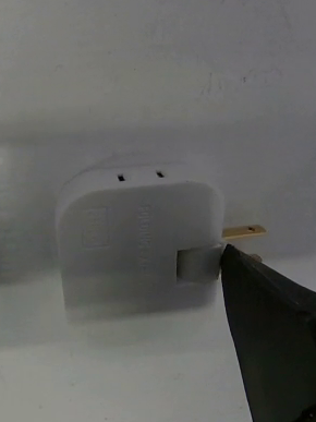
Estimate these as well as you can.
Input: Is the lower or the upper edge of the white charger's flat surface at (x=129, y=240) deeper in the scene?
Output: Lower
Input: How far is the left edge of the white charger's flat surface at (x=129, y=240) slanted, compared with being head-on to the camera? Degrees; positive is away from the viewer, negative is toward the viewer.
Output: -10
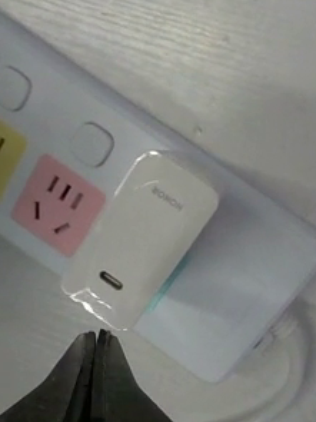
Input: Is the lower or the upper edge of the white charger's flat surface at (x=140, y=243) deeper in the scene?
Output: Lower
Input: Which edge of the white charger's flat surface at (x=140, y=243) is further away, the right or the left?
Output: Left
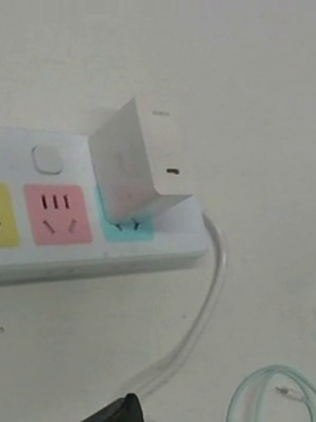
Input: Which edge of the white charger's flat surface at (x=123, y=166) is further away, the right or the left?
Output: Left
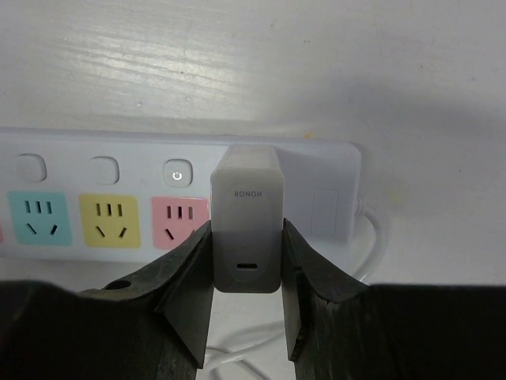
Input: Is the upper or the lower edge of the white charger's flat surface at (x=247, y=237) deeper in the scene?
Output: Lower
